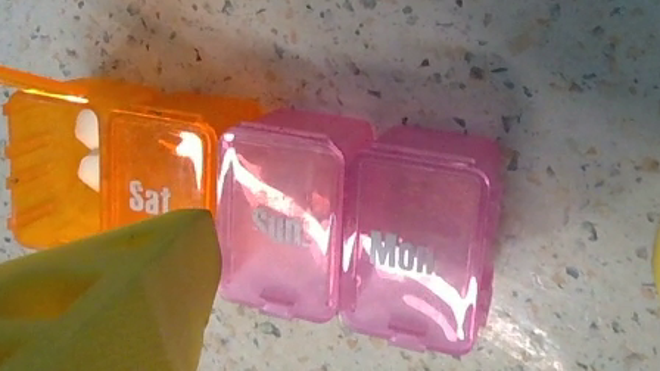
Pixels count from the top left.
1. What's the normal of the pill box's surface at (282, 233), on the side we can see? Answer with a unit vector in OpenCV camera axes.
(-0.39, 0.36, -0.85)
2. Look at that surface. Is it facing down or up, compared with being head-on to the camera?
down
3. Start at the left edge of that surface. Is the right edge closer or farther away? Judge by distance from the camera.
closer
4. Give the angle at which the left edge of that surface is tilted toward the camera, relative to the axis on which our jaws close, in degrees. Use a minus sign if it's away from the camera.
-13
